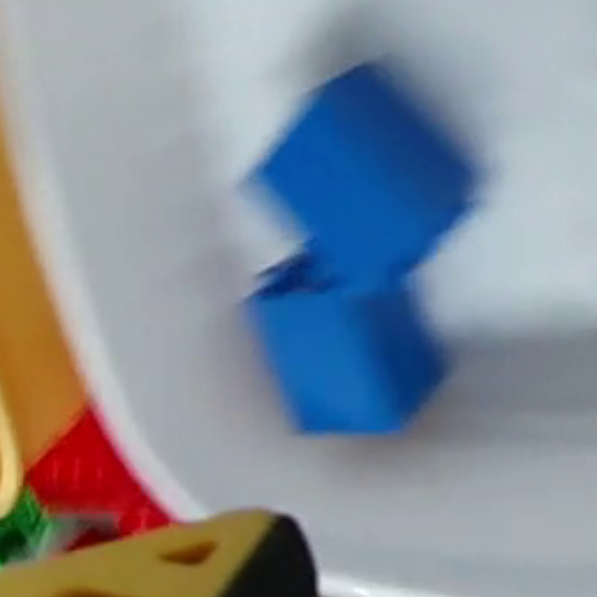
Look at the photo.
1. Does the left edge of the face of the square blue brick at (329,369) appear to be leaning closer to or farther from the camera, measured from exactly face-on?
Farther.
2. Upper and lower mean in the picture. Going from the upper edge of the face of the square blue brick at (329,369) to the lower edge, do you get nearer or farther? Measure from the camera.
Farther.
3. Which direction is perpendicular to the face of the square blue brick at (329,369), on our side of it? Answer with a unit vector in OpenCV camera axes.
(-0.55, 0.39, -0.74)
